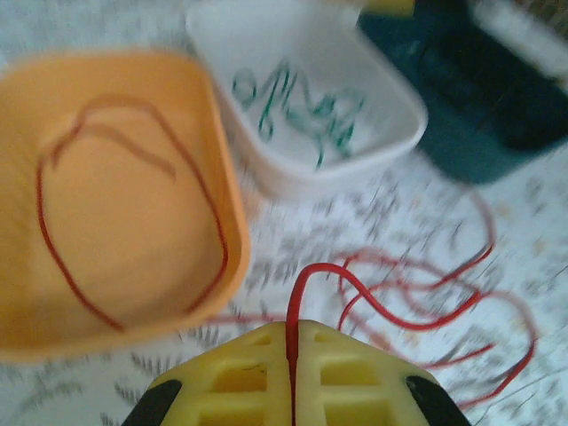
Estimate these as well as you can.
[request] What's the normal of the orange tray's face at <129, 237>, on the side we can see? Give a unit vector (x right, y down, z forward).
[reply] [0.13, -0.50, -0.85]
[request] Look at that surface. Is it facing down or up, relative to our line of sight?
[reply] up
